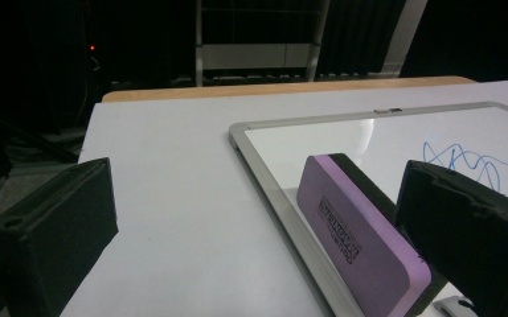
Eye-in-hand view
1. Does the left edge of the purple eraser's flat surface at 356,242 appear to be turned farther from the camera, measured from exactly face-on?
Yes.
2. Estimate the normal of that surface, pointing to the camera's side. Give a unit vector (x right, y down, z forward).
[-0.94, 0.04, -0.35]
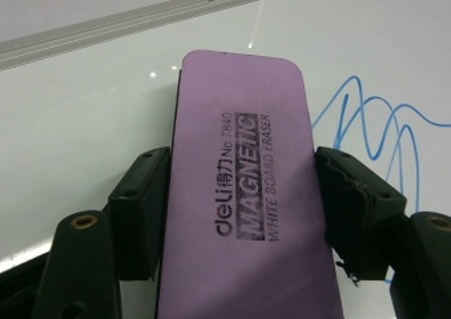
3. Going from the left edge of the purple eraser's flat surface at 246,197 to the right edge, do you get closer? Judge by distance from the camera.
No.
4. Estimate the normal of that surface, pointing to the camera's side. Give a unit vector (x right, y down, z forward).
[0.12, -0.43, -0.89]
